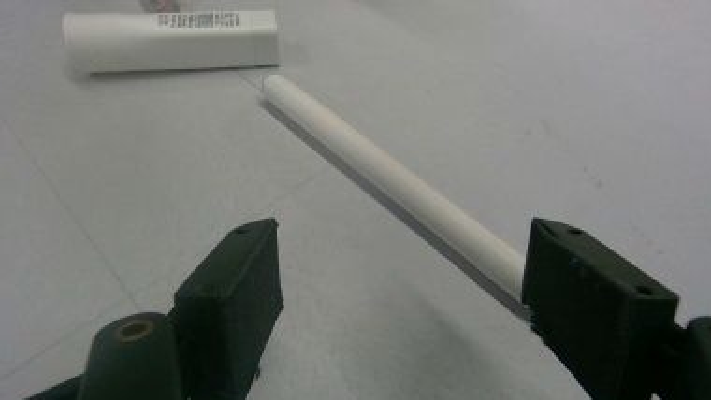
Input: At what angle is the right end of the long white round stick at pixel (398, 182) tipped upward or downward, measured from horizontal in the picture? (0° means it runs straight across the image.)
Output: 38° down
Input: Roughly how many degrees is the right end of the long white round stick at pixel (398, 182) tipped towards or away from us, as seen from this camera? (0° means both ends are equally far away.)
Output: 26° towards
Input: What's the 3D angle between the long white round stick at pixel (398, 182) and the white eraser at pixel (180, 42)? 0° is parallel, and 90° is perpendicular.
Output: 58°
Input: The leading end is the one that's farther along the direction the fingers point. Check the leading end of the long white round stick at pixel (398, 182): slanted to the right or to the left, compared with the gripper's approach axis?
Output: left
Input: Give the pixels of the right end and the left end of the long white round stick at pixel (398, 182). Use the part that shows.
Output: (530, 287) and (266, 78)
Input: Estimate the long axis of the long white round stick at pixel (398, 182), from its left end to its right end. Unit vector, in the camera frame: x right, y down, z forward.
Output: (0.69, 0.59, -0.42)
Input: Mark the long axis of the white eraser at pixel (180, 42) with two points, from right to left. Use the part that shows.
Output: (277, 41) and (66, 44)
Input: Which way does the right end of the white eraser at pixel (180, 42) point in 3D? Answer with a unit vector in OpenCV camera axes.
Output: (0.98, -0.10, 0.20)
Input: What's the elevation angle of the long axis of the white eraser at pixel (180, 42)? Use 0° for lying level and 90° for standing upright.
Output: 3°
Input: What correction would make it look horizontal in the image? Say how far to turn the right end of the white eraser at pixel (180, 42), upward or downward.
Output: turn it 1° down
